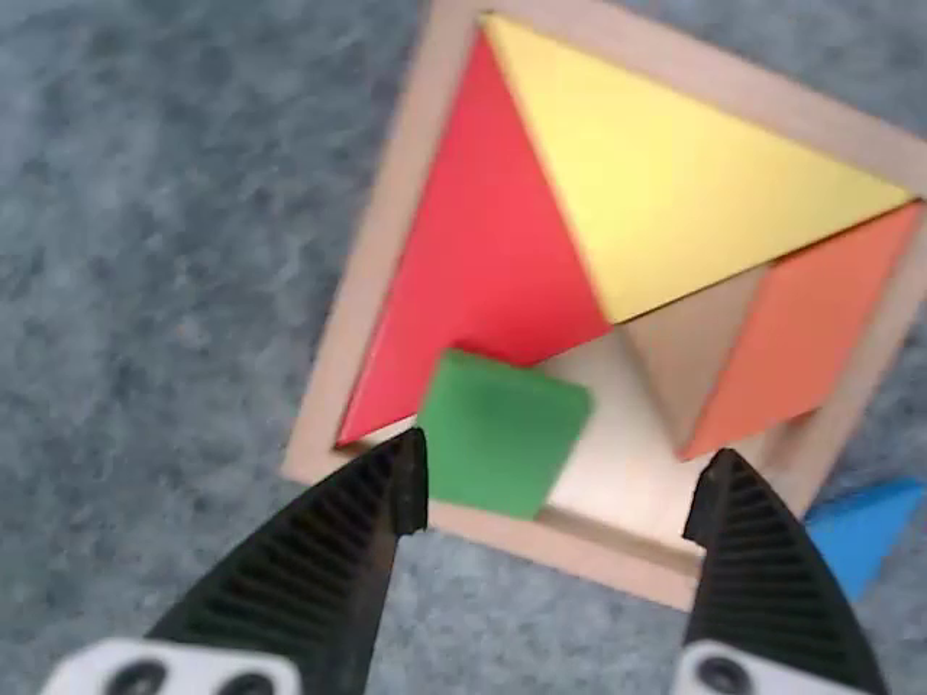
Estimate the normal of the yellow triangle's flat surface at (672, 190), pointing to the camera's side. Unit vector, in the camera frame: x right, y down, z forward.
(-0.01, 0.28, -0.96)

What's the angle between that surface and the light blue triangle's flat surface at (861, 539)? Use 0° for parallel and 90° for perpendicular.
2 degrees

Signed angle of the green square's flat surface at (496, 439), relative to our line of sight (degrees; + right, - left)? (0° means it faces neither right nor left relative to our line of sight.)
3

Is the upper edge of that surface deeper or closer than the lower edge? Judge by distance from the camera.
closer

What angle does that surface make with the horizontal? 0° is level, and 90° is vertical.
2 degrees

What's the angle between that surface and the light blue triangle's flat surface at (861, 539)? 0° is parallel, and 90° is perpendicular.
2 degrees

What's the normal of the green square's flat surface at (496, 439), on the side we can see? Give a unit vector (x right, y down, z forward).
(0.00, 0.31, -0.95)

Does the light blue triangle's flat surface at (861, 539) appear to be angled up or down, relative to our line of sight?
down

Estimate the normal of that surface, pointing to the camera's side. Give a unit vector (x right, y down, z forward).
(-0.03, 0.30, -0.95)

